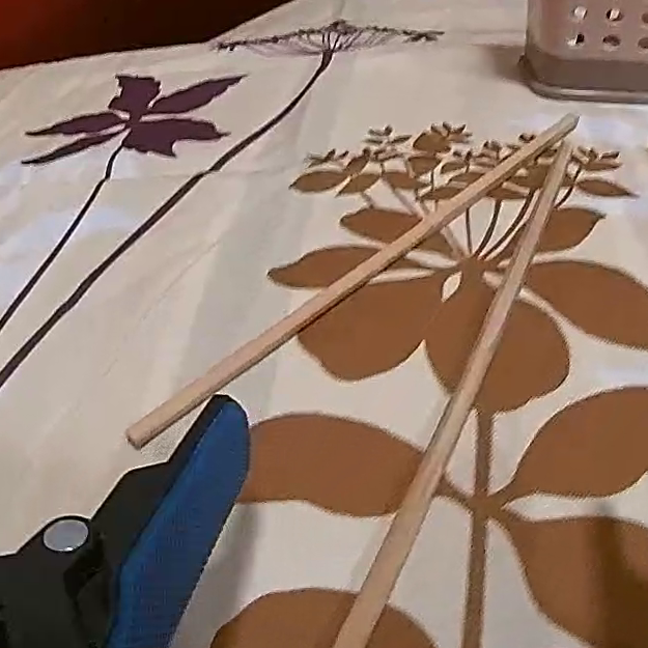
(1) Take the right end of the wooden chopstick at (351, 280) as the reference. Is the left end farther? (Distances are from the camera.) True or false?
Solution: False
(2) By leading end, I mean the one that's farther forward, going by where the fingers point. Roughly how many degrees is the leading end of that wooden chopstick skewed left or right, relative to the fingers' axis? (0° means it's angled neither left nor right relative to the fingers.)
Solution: 41 degrees right
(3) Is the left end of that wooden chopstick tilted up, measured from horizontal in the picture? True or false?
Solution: False
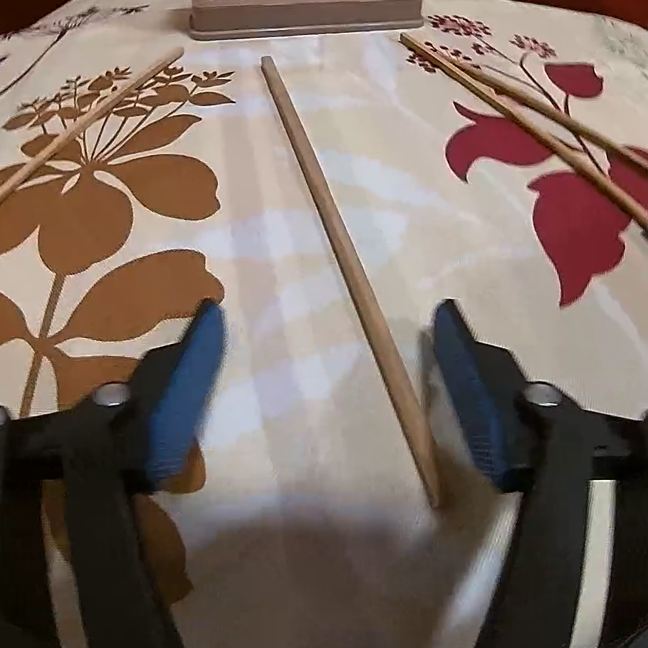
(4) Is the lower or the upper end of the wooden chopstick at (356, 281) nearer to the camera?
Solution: The lower end
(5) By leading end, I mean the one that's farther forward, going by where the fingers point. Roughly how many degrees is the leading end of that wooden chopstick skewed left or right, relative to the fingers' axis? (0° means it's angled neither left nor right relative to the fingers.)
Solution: 18 degrees left
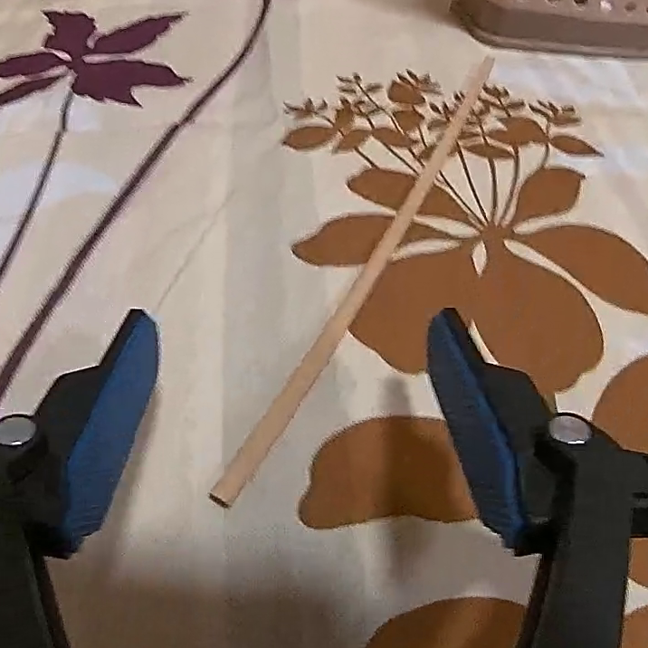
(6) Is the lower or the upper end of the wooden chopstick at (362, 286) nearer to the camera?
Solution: The lower end
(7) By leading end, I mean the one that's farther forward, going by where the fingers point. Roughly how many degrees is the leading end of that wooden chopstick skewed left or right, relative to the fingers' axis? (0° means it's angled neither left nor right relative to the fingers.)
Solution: 32 degrees right
